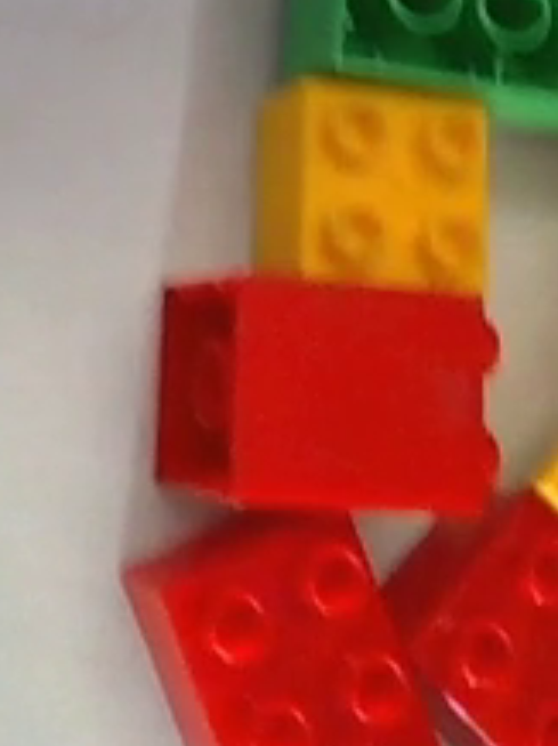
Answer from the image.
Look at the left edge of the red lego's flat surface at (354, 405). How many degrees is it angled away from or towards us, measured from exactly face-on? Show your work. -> Normal (right, down, forward): [0.41, -0.01, -0.91]
Result: 27 degrees towards.
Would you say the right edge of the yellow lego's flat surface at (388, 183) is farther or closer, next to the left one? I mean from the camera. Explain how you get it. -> Normal (right, down, forward): [0.42, 0.02, -0.91]
Result: Farther.
